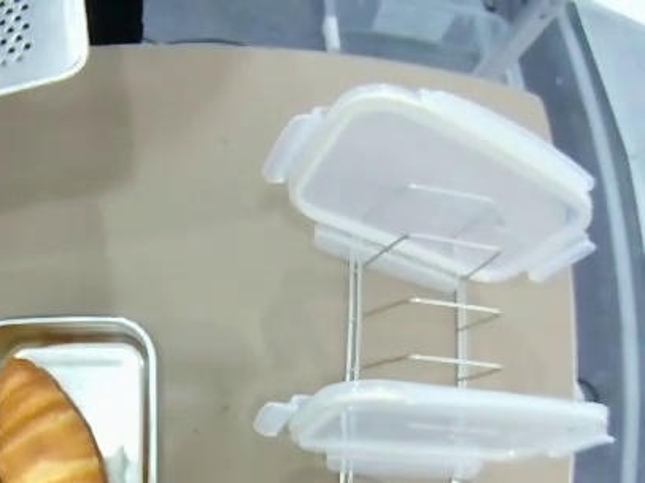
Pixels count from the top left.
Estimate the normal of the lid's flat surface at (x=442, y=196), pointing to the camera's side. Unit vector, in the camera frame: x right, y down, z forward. x=-0.11, y=0.87, z=-0.48
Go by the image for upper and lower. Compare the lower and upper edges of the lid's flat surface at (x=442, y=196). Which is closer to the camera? upper
